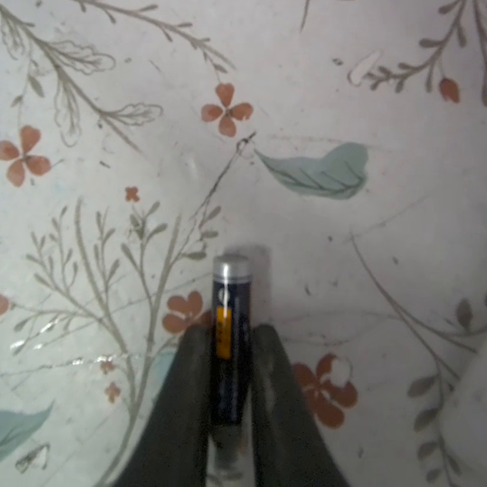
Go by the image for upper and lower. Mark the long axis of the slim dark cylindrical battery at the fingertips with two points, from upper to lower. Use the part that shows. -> (231, 253) and (232, 426)
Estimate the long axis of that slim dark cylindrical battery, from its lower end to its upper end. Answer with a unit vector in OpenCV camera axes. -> [-0.01, -0.99, -0.11]
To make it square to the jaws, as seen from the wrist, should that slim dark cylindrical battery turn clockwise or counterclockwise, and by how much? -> 0°
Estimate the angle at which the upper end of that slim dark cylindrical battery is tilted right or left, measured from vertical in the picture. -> 0°
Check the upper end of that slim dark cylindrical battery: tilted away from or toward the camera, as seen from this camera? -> toward the camera
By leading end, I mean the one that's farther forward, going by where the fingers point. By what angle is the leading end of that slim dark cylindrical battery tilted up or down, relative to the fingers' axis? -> 54° up
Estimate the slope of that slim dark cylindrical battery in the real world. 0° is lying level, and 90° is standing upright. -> 4°
